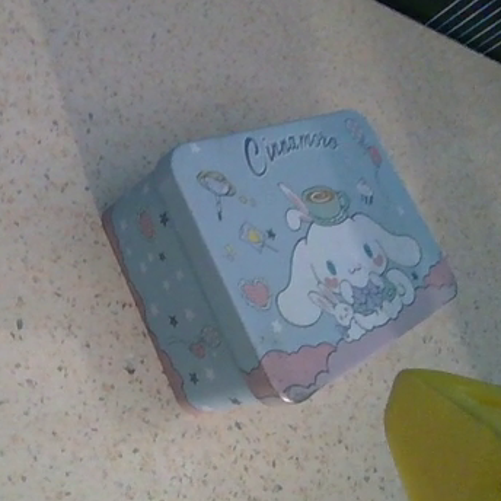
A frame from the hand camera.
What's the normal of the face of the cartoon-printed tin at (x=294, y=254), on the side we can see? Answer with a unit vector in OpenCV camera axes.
x=0.65, y=-0.33, z=-0.69
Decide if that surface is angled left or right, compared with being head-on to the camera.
right
